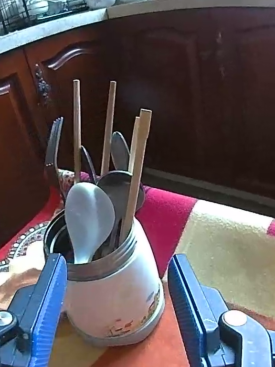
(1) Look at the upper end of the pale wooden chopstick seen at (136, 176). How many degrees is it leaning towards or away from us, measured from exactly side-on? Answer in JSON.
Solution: {"direction": "towards", "degrees": 15}
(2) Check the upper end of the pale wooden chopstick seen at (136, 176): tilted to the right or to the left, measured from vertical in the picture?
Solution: Right.
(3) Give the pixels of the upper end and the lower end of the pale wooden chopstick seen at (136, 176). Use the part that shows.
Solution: (146, 109) and (124, 243)
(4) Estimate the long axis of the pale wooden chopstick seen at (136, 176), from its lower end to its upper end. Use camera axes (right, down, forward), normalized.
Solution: (0.16, -0.95, -0.28)
